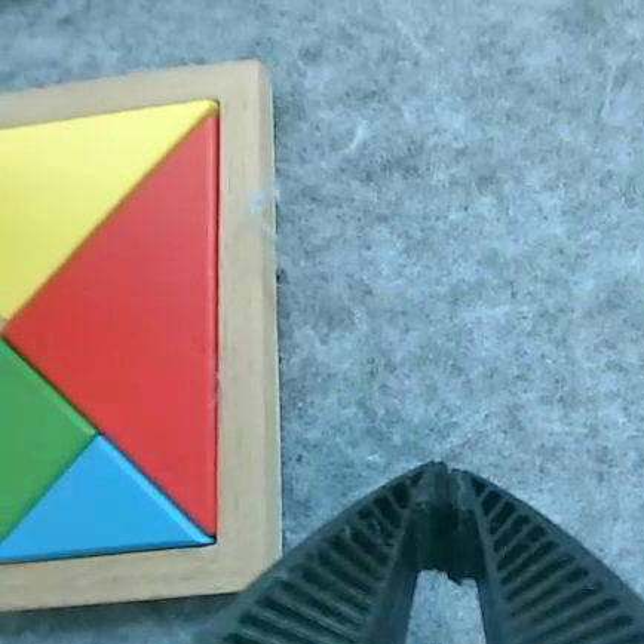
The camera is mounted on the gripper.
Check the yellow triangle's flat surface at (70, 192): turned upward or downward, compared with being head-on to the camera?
Upward

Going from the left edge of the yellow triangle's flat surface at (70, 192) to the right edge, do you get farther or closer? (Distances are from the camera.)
Closer

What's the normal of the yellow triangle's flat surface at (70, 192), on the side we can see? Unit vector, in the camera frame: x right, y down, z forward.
[-0.29, -0.28, -0.91]

